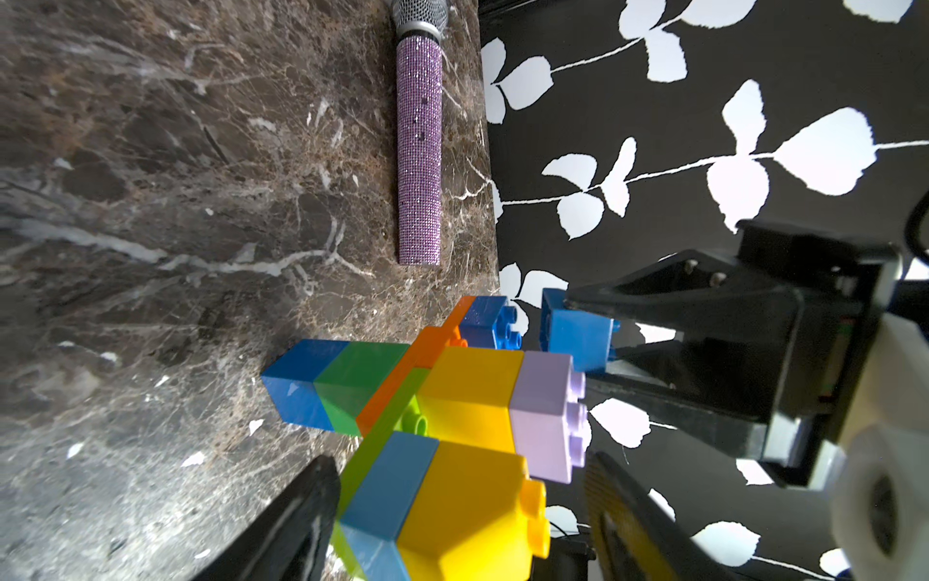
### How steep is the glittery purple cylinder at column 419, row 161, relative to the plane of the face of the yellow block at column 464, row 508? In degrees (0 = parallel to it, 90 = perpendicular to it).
62°

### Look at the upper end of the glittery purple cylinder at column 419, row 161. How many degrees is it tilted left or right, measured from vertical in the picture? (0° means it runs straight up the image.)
left by 1°

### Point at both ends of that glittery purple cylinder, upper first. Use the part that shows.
column 417, row 35 and column 421, row 264

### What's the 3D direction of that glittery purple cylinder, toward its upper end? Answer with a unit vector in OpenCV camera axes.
[-0.01, -1.00, -0.05]

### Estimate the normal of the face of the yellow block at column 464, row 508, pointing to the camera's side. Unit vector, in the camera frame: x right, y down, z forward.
[-0.14, -0.86, -0.49]

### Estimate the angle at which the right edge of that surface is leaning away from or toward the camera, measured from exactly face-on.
toward the camera by 9°

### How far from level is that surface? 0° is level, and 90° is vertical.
85°

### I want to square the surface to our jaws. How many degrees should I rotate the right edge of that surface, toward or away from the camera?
turn it away from the camera by 9°

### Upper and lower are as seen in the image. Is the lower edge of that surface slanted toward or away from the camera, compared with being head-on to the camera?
toward the camera

